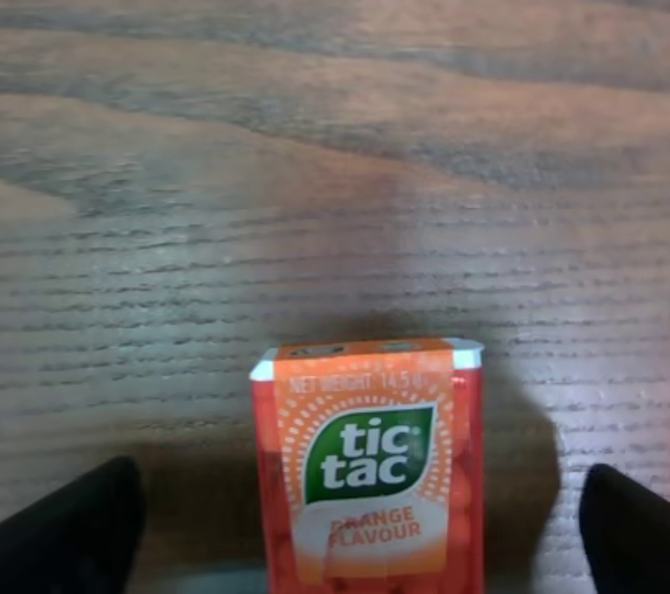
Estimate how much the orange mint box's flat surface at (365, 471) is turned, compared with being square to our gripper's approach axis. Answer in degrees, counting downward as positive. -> -23
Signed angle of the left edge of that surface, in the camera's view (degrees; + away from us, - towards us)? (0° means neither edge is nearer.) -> -5
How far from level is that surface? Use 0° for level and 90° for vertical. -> 1°
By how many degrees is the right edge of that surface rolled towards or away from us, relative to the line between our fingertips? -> away by 7°
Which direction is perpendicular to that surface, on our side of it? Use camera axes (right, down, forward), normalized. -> x=0.03, y=0.06, z=-1.00
